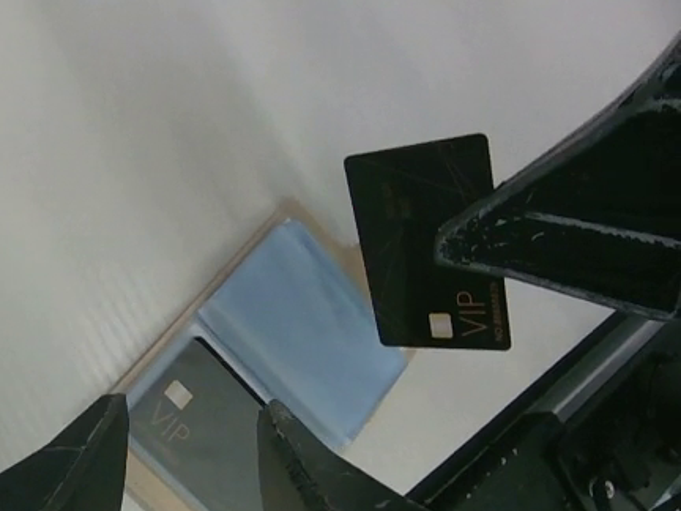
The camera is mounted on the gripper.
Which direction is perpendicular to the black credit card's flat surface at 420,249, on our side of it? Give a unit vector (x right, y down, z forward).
x=-0.41, y=0.37, z=-0.83
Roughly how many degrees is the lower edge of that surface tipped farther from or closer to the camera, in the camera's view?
22° farther from the camera
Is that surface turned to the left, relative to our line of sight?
yes
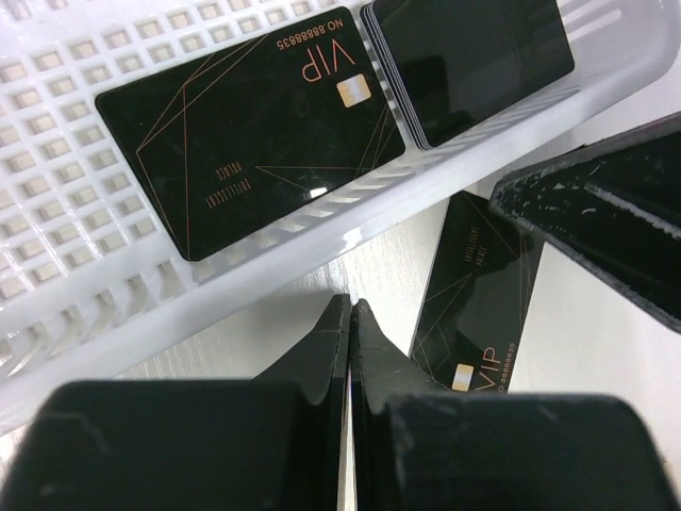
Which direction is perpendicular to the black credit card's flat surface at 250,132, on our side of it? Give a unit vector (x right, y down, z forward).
x=0.34, y=0.07, z=-0.94
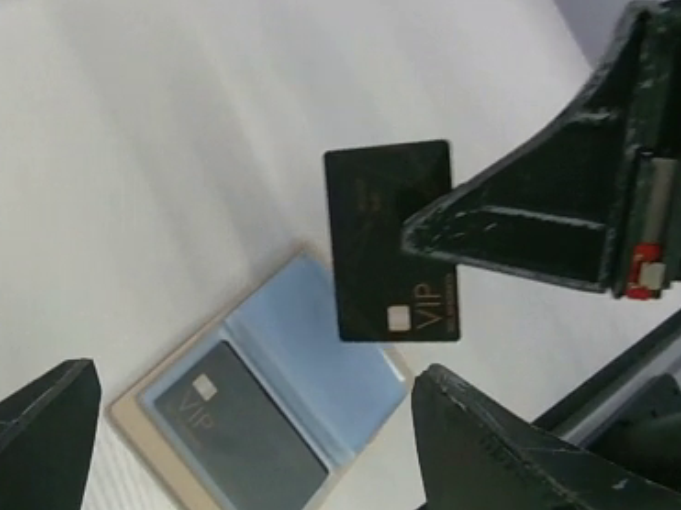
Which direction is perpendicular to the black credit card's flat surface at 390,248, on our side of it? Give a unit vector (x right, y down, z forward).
x=-0.25, y=0.17, z=-0.95
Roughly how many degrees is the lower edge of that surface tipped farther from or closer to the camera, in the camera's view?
10° farther from the camera
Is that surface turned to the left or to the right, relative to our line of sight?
to the left
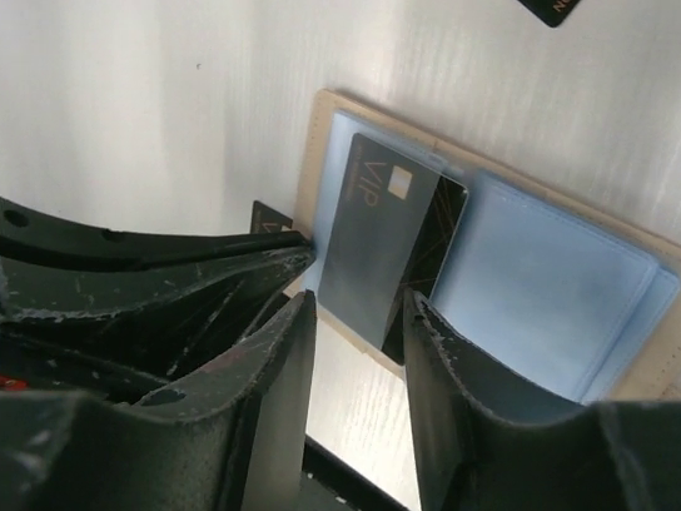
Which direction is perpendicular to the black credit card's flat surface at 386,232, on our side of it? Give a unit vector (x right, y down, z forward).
x=-0.68, y=0.22, z=-0.70
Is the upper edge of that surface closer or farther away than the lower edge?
closer
